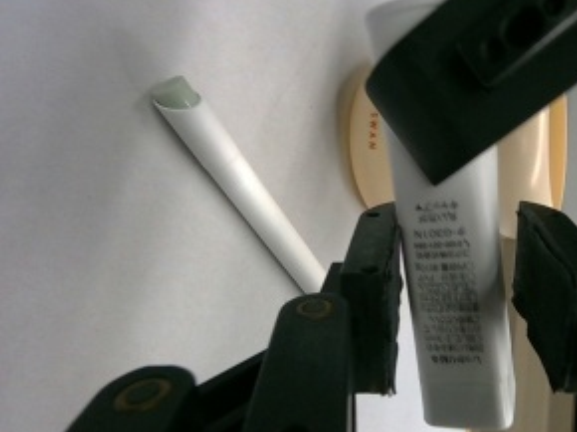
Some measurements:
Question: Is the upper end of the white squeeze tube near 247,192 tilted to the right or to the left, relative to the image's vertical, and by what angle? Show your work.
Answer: Ends: upper 165,81; lower 319,290
Result: left by 36 deg

